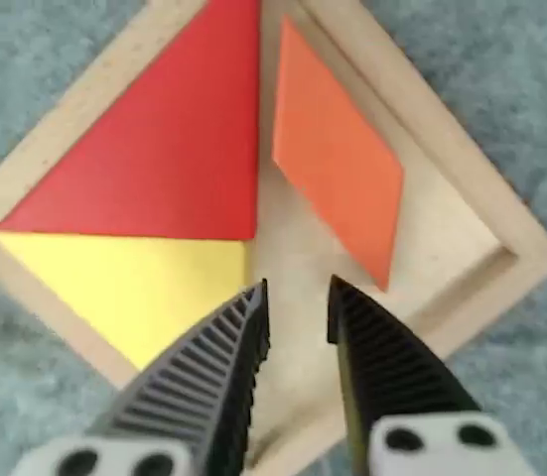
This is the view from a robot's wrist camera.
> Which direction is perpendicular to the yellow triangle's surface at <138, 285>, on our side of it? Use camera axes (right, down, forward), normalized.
[-0.10, 0.19, -0.98]
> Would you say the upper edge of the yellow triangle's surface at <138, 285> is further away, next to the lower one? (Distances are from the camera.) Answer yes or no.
no
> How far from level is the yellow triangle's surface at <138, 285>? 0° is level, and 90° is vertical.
1 deg
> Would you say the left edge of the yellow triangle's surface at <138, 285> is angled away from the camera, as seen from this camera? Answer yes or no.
yes
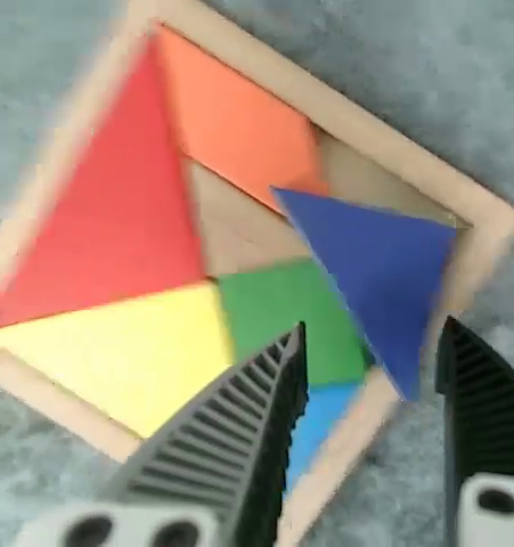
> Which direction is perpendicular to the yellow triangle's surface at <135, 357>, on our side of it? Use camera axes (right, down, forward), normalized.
[-0.28, 0.10, -0.95]
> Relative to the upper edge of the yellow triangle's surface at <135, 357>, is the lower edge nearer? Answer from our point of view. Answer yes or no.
no
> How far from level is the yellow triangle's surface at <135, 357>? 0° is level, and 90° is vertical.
1 deg
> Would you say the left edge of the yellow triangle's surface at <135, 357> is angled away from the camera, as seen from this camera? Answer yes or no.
yes
